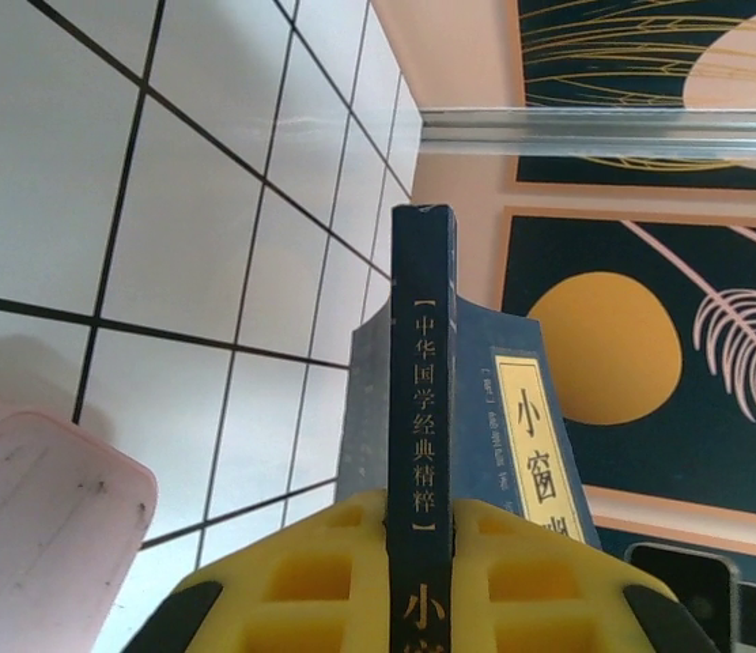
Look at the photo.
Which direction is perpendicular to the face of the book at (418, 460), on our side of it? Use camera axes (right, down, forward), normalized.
[-0.06, -0.18, -0.98]
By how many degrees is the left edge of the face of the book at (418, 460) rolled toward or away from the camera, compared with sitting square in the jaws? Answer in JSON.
{"direction": "none", "degrees": 0}
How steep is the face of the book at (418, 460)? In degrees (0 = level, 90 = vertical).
76 deg
